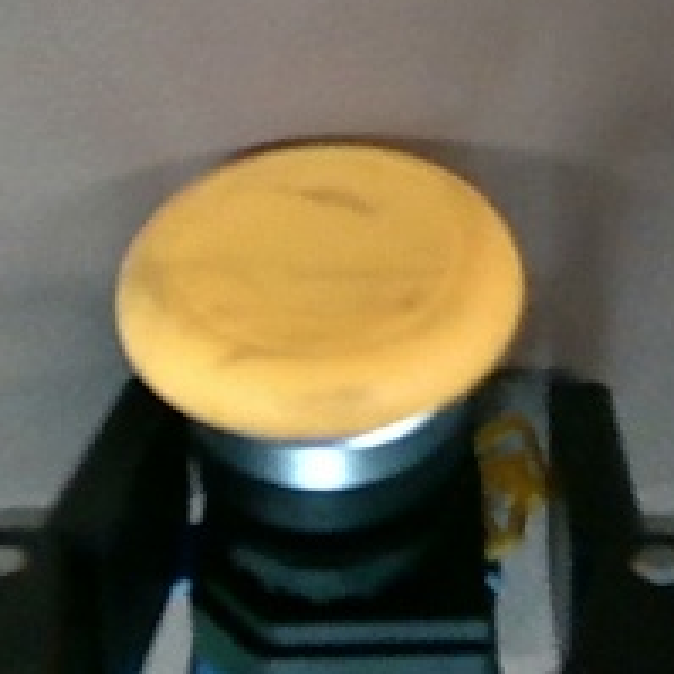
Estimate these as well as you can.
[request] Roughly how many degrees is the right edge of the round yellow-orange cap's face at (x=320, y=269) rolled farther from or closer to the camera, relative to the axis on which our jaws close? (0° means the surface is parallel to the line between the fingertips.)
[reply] 0°
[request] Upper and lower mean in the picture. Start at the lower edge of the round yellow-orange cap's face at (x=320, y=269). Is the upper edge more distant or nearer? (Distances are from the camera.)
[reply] More distant
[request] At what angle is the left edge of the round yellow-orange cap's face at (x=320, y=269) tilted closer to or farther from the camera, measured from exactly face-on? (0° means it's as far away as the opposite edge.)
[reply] Farther by 6°
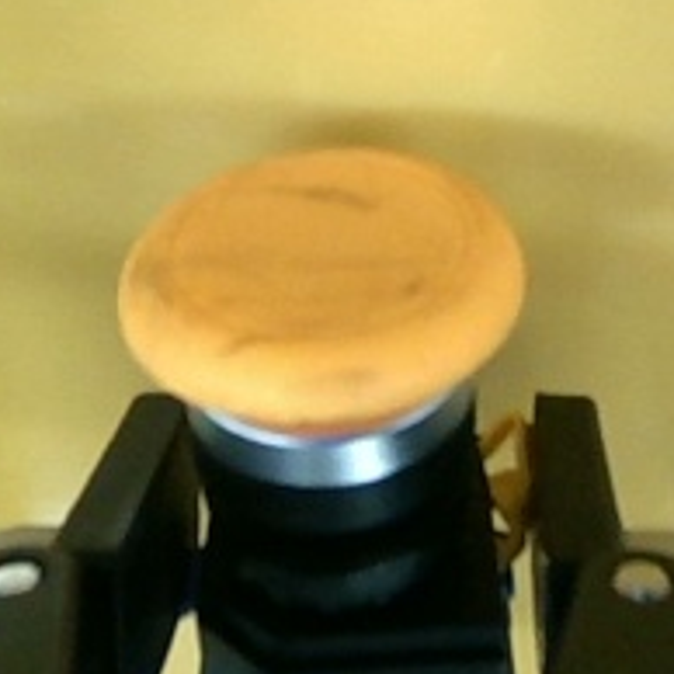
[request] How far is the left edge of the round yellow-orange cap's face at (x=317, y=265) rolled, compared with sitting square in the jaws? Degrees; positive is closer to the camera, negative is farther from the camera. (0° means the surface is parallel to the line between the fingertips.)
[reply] 0
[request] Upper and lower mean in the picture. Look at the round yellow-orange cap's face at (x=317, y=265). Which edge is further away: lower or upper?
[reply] Upper
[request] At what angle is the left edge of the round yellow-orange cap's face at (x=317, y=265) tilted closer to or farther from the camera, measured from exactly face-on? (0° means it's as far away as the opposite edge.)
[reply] Farther by 5°
